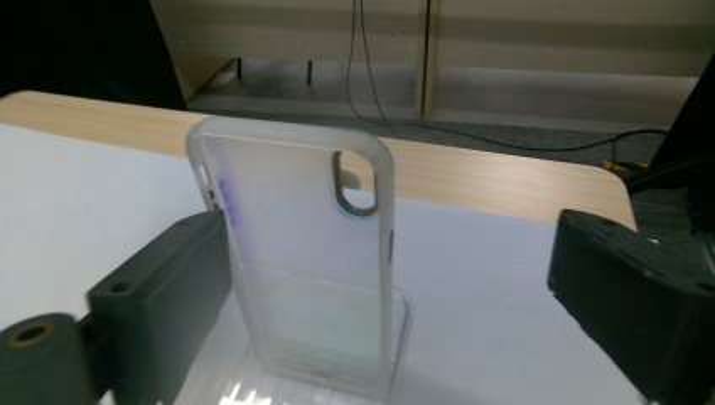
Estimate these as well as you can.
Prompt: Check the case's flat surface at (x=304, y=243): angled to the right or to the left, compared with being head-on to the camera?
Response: To the left

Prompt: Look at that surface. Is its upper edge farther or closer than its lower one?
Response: Closer

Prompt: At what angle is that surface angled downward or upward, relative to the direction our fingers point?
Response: 25° downward

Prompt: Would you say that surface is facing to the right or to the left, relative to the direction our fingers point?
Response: To the left

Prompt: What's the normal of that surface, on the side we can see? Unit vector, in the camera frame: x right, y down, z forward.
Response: (-0.24, 0.65, -0.72)

